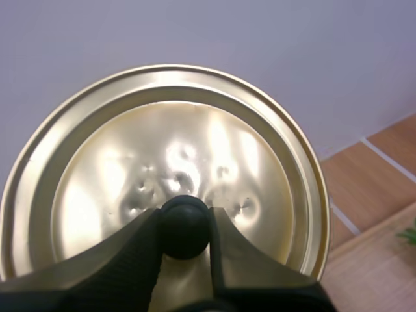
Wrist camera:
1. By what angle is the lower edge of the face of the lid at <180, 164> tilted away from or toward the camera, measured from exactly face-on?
6 degrees toward.
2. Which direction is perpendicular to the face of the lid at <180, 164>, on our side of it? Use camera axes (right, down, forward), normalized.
(0.12, -0.14, -0.98)
